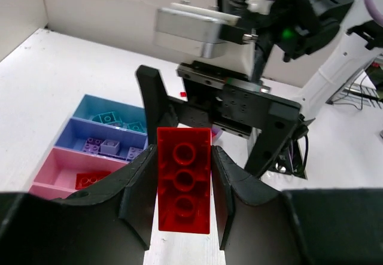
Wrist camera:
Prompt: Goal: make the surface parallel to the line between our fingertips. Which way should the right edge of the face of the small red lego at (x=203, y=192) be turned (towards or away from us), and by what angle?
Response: Turn it 7° away from us.

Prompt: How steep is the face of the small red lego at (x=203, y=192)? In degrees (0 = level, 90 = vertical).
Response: 46°.

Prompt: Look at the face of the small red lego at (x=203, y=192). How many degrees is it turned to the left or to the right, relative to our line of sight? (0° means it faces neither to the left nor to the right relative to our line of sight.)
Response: 5° left.

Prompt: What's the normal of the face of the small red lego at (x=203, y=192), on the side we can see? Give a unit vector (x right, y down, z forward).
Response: x=-0.13, y=0.06, z=-0.99

